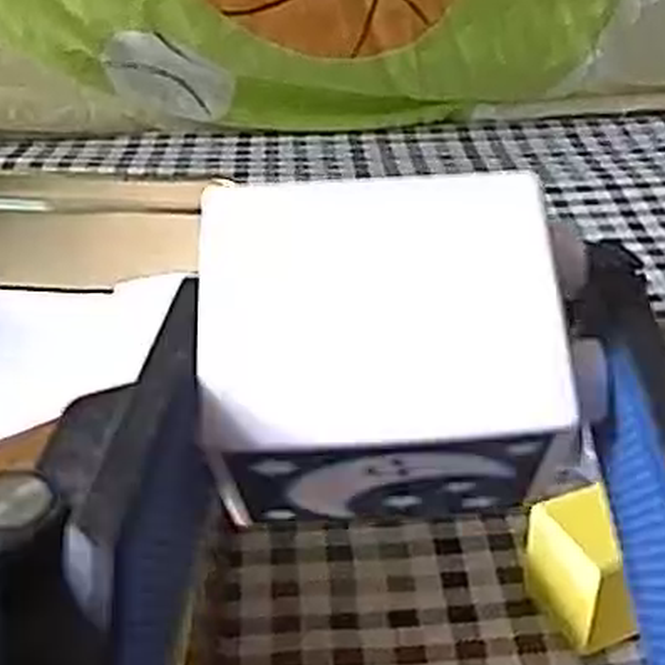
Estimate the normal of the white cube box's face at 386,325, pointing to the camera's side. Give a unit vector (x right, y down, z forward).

(-0.06, -0.39, -0.92)

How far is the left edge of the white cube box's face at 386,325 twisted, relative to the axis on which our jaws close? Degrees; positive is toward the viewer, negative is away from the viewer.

-1

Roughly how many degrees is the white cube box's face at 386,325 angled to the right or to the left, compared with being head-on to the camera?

To the left by 1 deg.

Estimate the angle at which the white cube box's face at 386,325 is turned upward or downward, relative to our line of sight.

Upward by 23 deg.

